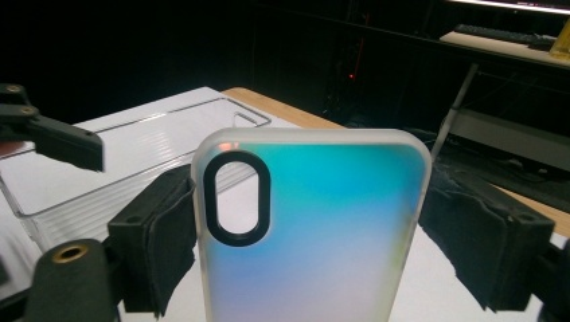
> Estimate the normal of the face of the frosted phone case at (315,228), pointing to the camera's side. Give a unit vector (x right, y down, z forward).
x=0.06, y=0.37, z=-0.93
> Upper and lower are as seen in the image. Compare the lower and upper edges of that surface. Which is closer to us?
upper
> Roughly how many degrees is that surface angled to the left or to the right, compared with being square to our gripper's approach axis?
right by 3 degrees
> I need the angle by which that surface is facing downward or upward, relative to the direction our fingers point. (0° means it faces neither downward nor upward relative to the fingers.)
down by 4 degrees
